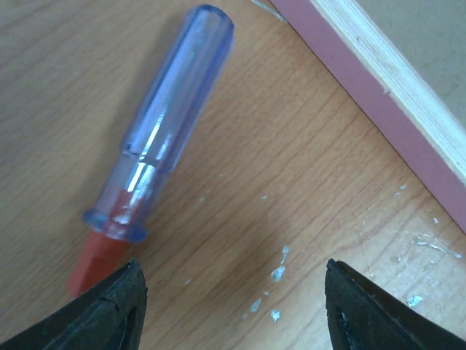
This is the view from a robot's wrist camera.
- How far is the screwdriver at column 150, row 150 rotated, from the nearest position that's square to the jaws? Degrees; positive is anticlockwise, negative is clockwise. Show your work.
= Ends: upper column 219, row 8; lower column 80, row 297
Axis, lower to upper (right, down, forward): x=0.40, y=-0.91, z=0.12
Fingers: x=0.00, y=-0.42, z=0.91
Result: -28
